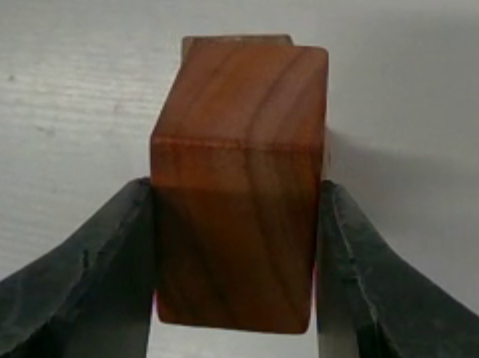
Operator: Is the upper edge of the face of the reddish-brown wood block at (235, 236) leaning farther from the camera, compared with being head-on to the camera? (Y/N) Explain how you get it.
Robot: Normal (right, down, forward): (-0.10, 0.49, -0.86)
Result: N
